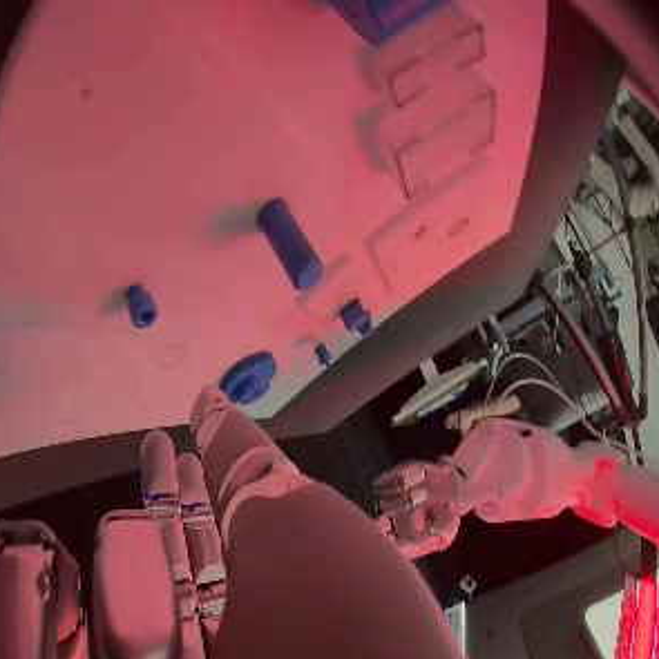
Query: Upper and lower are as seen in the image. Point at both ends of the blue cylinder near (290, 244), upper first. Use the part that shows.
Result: (266, 205) and (313, 284)
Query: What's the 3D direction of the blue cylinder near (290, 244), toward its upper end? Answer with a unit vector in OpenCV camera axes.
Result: x=-0.48, y=-0.80, z=0.35
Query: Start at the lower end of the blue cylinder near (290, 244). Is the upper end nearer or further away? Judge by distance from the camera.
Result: Further away.
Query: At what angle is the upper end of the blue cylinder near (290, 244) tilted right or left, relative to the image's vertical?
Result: 30 degrees left.
